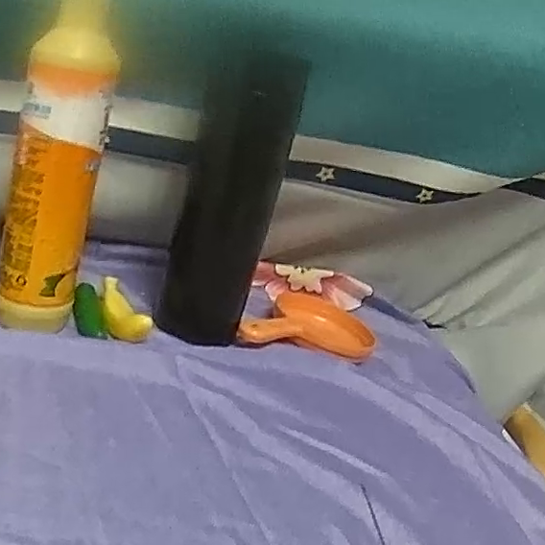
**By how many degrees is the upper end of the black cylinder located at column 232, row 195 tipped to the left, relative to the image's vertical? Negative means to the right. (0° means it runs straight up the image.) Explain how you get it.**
Ends: upper column 264, row 47; lower column 195, row 345
Result: -13

